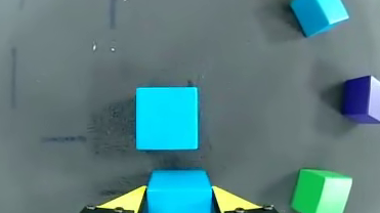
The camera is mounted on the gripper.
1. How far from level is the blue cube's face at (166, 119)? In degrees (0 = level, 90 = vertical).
1 degree
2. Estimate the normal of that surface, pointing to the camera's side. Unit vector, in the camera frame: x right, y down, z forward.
[0.09, -0.05, -0.99]
